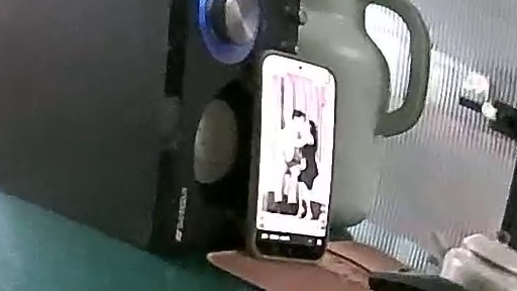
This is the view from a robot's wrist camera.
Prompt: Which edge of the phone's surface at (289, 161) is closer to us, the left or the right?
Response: the left edge

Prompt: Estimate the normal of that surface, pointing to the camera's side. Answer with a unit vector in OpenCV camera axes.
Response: x=0.62, y=0.09, z=-0.78

